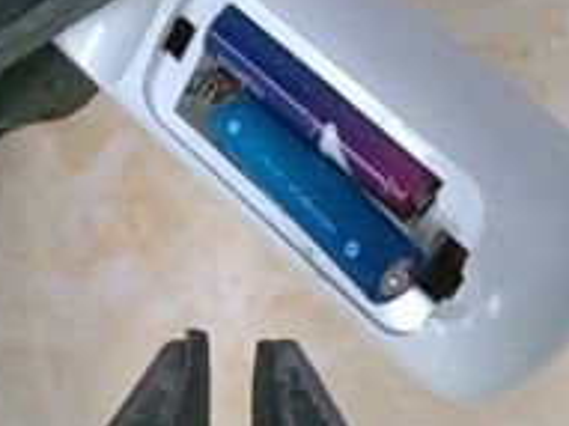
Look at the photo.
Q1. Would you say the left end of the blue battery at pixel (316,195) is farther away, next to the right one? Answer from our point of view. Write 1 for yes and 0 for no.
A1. 1

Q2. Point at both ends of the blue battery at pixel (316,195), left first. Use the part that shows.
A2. (220,103) and (412,287)

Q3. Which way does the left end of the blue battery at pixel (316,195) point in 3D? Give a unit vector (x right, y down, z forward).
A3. (-0.66, -0.65, 0.38)

